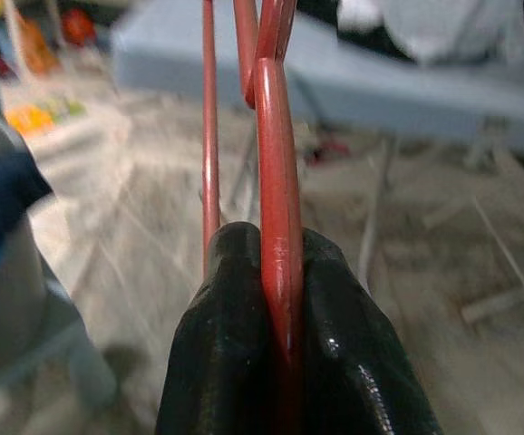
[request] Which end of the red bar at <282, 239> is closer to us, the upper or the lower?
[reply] The lower end
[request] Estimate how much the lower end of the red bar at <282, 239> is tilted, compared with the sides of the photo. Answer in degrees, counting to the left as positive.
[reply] -3
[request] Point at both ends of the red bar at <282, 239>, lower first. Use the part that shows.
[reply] <291, 434> and <273, 57>
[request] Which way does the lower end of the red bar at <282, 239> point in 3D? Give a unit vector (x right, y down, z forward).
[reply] [0.02, 0.92, -0.39]
